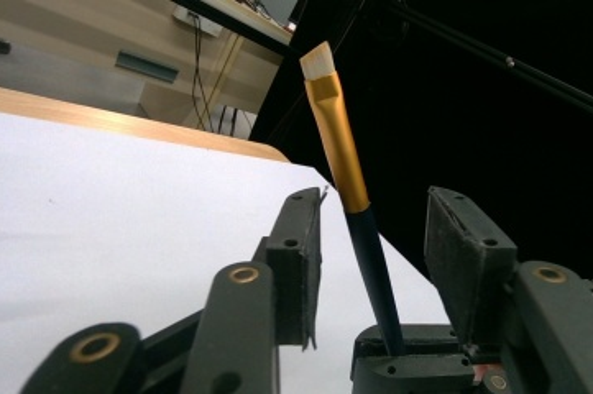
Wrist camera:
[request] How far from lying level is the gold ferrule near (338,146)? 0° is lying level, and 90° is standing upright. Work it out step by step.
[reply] Ends: upper (319,77); lower (357,212)
Axis, lower to upper (right, down, forward): [-0.31, -0.86, -0.41]
Up: [0.46, -0.80, -0.40]
Result: 45°
